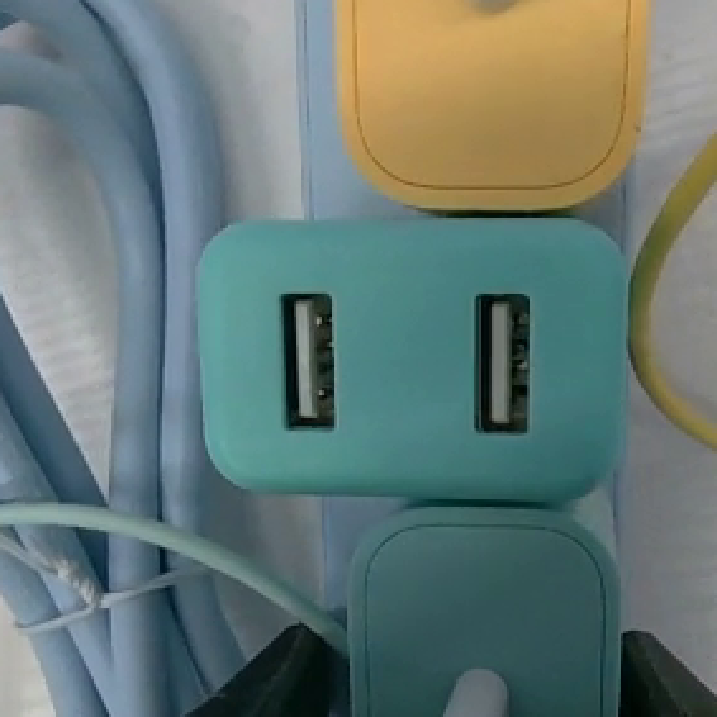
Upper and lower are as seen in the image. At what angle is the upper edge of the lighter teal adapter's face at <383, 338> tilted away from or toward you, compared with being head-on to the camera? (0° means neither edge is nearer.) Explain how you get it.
Normal (right, down, forward): (-0.09, 0.12, -0.99)
Result: 6 deg toward
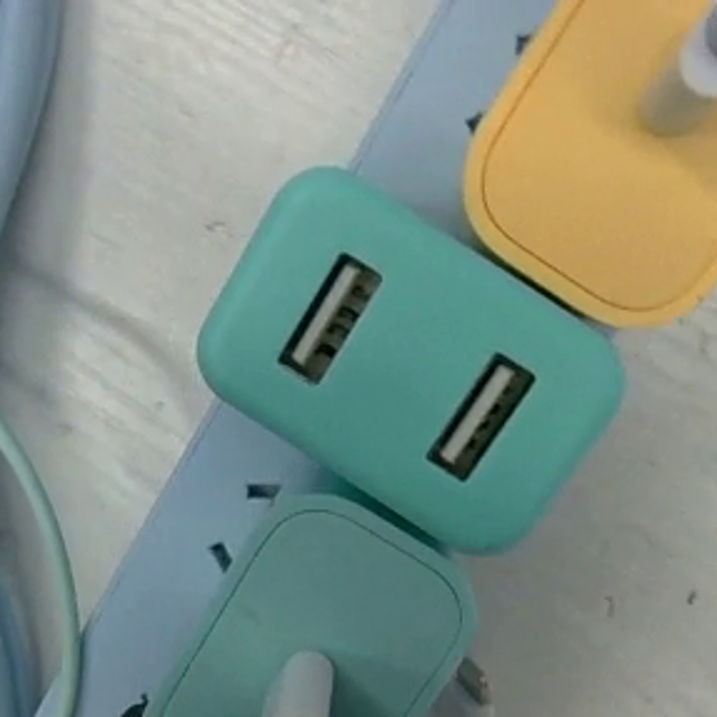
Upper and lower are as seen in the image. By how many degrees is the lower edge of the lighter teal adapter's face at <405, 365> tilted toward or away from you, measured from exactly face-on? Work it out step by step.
Normal (right, down, forward): (-0.06, 0.04, -1.00)
Result: 3 deg away
